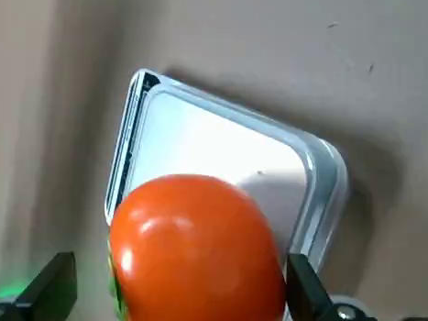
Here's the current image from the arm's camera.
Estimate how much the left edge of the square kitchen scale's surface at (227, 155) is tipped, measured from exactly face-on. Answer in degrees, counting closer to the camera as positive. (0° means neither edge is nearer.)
-43
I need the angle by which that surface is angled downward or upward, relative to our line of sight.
1° upward
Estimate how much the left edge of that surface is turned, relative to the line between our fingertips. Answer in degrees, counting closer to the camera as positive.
-47
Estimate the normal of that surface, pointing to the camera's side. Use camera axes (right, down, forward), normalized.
x=-0.71, y=0.00, z=-0.70
